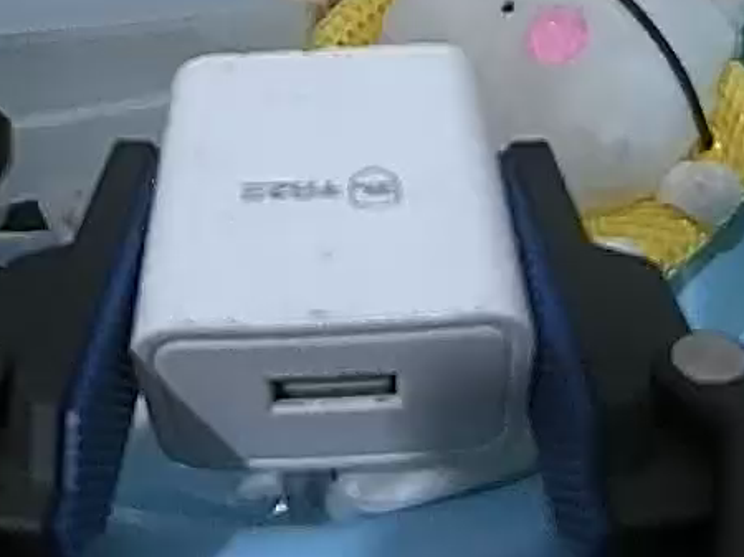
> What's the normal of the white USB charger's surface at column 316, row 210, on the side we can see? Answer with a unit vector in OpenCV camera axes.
x=-0.02, y=-0.61, z=-0.79
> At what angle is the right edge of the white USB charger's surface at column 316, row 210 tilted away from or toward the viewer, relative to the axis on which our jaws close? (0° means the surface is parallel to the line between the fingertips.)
3° toward.
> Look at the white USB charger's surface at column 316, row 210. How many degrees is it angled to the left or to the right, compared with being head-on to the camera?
4° left.
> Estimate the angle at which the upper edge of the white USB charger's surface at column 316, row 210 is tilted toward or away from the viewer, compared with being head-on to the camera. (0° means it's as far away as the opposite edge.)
42° away.
